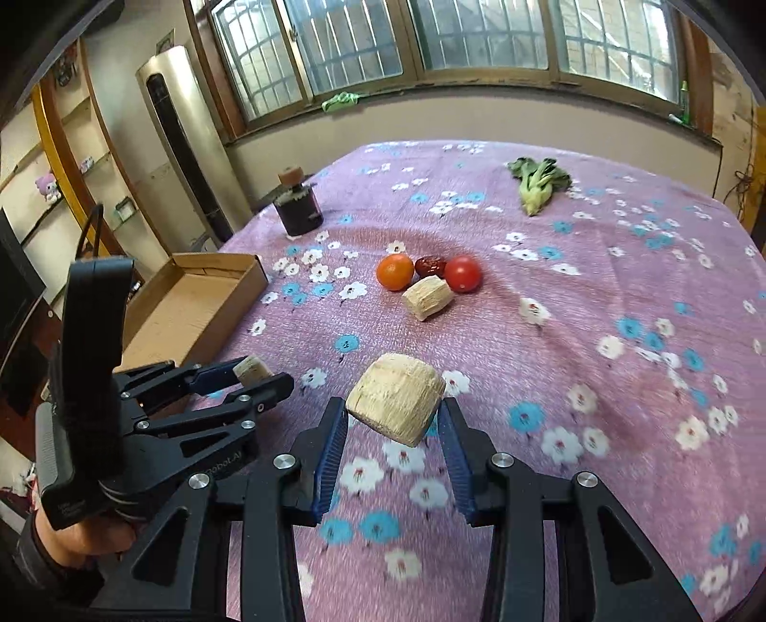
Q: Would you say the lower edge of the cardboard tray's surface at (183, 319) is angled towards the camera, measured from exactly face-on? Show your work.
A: Normal (right, down, forward): [-0.15, -0.68, -0.72]
Result: yes
